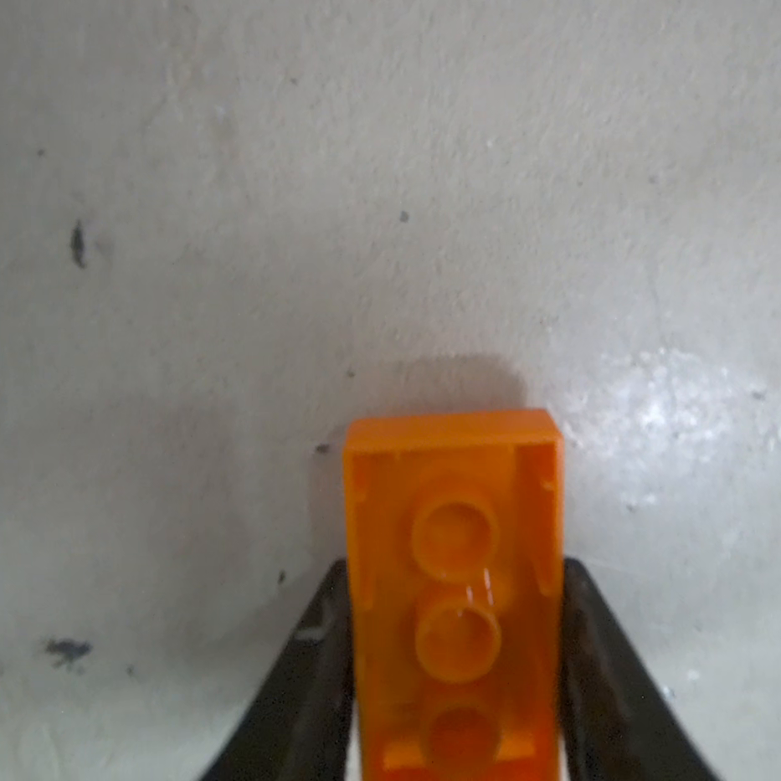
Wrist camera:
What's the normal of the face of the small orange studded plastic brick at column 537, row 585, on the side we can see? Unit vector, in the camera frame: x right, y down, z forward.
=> [-0.06, 0.29, -0.96]
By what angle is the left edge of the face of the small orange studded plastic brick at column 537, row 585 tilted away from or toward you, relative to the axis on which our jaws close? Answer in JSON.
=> {"direction": "toward", "degrees": 2}
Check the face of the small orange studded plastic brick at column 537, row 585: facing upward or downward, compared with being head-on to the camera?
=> down
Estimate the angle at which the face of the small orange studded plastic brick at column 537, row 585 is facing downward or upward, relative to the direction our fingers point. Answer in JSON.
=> {"direction": "up", "degrees": 22}
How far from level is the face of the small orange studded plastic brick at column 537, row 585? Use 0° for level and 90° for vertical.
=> 4 deg
